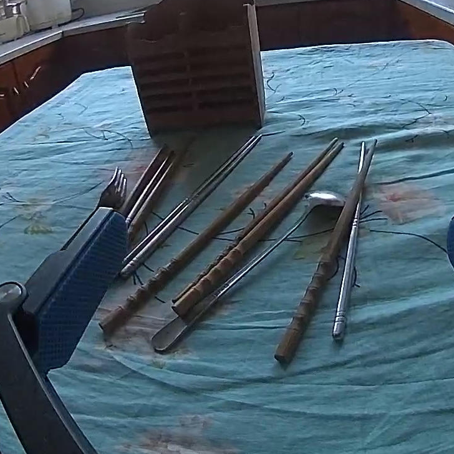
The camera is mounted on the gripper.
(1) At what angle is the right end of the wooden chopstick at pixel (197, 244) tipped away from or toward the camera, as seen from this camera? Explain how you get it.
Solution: Ends: right (292, 153); left (101, 332)
Axis, left to right (right, down, forward): [0.58, -0.58, 0.57]
Result: 34 degrees away.
